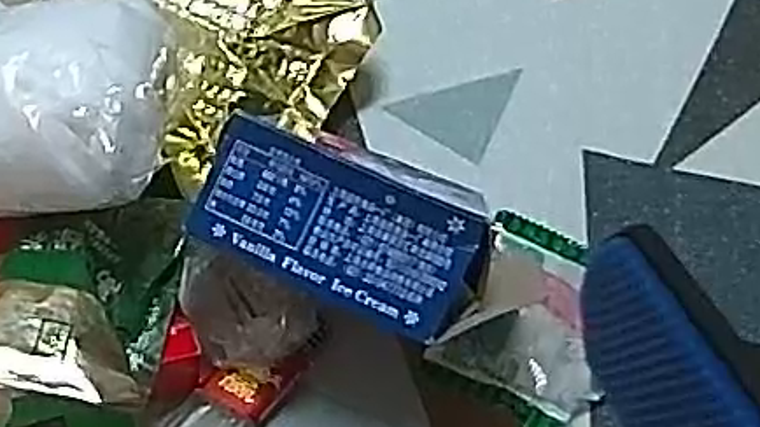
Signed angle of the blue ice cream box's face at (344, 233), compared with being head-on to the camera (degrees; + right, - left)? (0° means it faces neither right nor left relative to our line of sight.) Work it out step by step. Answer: Normal (right, down, forward): (0.00, 0.00, -1.00)
Result: -2
